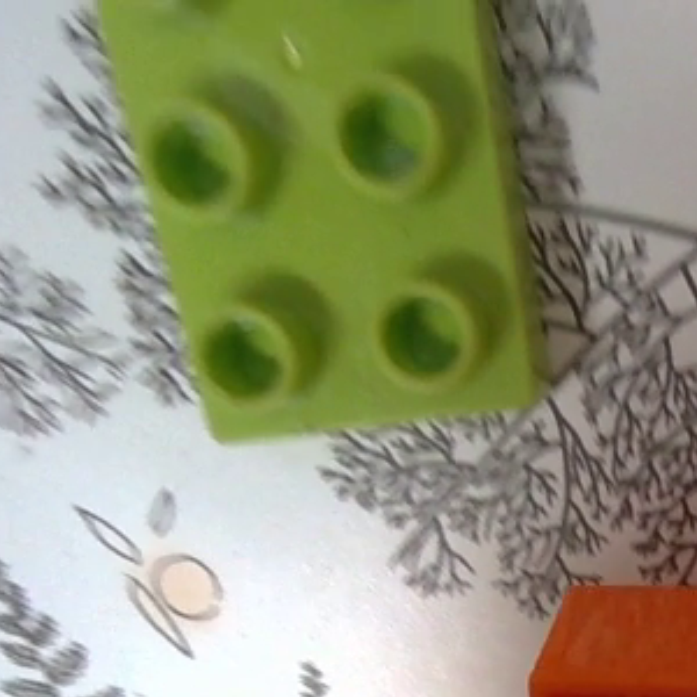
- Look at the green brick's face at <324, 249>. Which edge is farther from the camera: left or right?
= the left edge
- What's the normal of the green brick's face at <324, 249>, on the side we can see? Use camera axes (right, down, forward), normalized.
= [-0.37, 0.09, -0.92]
